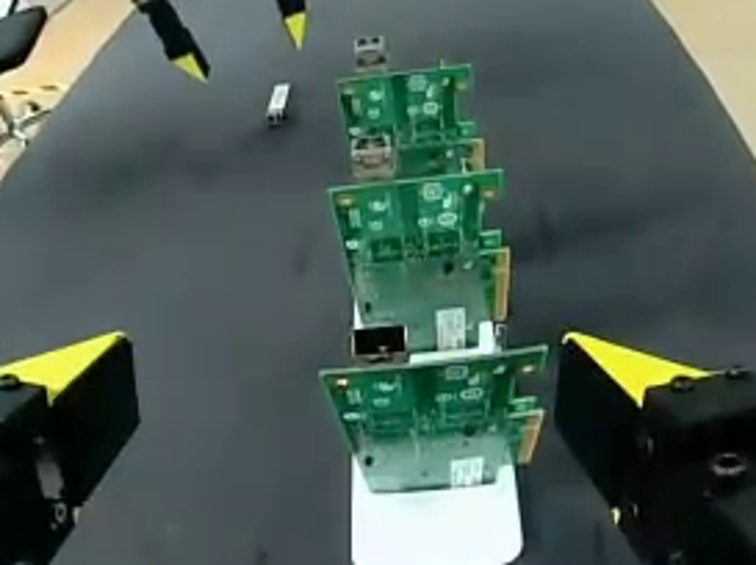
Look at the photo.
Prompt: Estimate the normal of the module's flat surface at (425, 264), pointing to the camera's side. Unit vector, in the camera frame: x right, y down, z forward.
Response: [0.00, 0.78, -0.63]

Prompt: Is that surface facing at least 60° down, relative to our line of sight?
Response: No.

